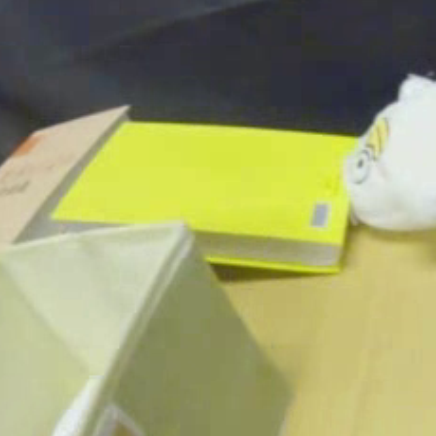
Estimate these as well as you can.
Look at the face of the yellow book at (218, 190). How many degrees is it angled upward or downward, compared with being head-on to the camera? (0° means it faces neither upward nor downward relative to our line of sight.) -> 50° up.
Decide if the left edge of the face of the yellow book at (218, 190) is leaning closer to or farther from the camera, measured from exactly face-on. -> Farther.
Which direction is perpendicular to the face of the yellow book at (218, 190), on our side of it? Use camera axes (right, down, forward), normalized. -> (-0.10, -0.73, -0.67)
